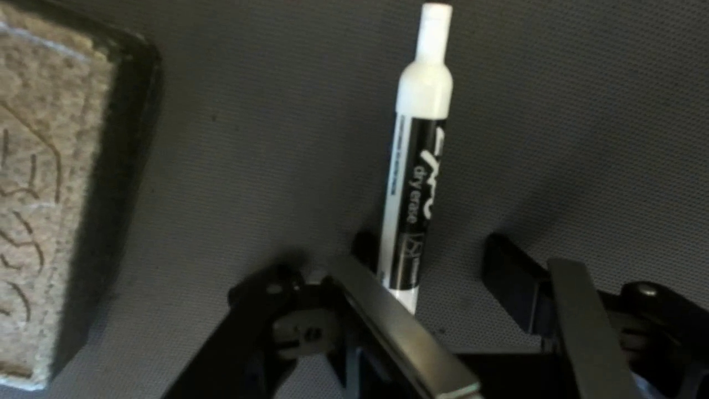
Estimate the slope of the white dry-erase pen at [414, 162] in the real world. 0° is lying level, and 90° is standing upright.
6 degrees
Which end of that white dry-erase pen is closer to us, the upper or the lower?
upper
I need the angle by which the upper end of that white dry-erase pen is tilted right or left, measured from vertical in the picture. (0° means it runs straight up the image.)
right by 8 degrees
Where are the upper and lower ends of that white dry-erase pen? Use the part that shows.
[436, 3] and [393, 309]
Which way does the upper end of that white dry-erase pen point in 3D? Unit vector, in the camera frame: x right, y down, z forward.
x=0.10, y=-0.96, z=-0.28
